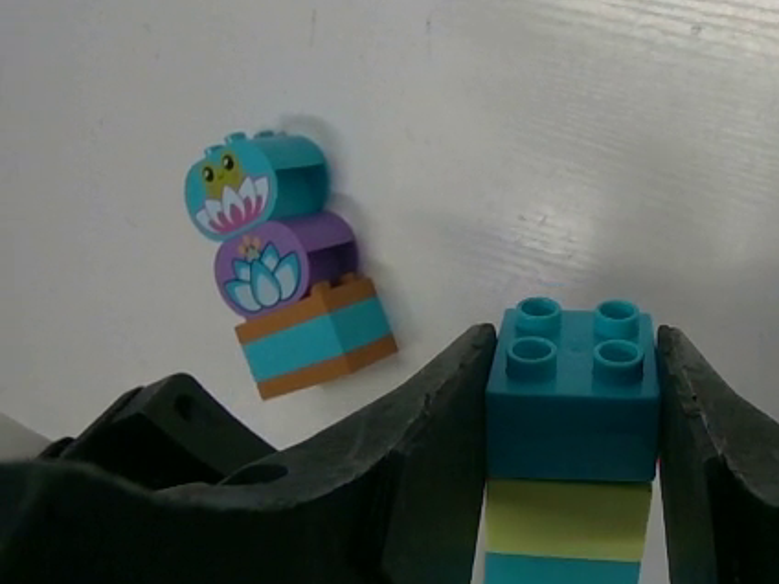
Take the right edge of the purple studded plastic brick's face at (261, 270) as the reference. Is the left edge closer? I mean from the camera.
nope
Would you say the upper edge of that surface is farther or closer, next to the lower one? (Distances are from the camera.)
closer
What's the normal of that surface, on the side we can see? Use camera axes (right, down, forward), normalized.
x=-0.64, y=0.24, z=-0.73
